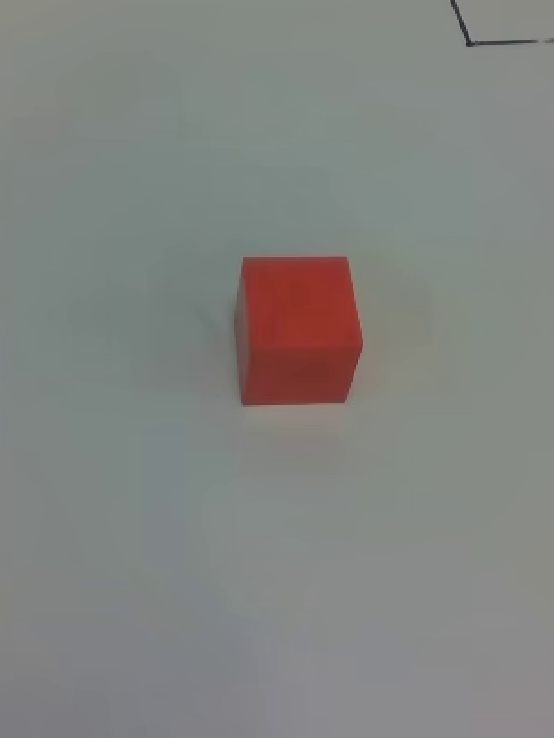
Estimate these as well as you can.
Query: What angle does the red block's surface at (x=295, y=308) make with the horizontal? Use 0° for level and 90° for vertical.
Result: 3°.
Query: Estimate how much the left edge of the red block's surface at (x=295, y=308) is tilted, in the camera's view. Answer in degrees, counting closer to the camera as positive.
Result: 6
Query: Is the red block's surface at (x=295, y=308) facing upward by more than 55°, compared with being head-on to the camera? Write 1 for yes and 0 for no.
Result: 0
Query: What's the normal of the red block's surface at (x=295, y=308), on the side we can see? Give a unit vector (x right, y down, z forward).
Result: x=0.07, y=-0.52, z=-0.85
